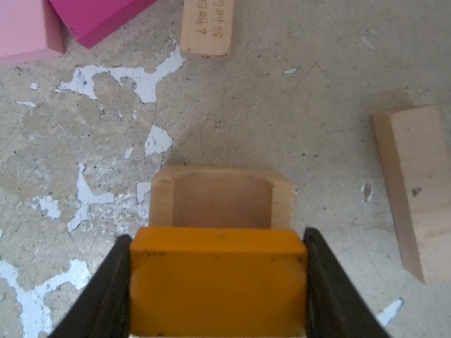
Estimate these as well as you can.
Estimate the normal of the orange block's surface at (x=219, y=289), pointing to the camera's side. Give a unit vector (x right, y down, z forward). [0.11, 0.08, -0.99]
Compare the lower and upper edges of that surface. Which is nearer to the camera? the upper edge
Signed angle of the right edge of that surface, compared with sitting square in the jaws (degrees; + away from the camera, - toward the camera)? 2
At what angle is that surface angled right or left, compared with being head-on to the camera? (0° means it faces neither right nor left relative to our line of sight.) right by 5°
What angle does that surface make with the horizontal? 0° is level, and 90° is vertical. 5°
